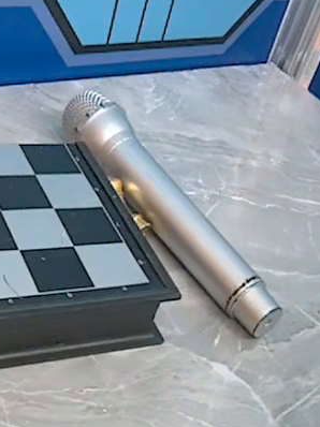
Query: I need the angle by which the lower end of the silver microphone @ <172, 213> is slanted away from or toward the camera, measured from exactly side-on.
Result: 30 degrees toward
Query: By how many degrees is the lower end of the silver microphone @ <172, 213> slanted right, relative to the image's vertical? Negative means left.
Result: 39
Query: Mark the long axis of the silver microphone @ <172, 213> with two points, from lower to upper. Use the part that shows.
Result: <267, 329> and <75, 95>
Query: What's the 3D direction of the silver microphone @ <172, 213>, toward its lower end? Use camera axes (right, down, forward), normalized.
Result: (0.57, 0.65, -0.50)
